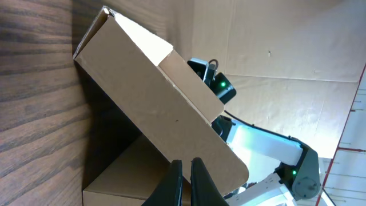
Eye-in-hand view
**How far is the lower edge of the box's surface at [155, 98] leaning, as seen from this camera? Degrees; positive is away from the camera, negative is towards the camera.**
8

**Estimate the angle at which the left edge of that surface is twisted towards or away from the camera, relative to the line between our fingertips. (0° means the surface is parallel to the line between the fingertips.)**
9° away

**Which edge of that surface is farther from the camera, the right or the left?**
Left

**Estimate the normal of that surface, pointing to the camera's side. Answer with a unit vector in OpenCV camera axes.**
[-0.16, 0.15, -0.98]

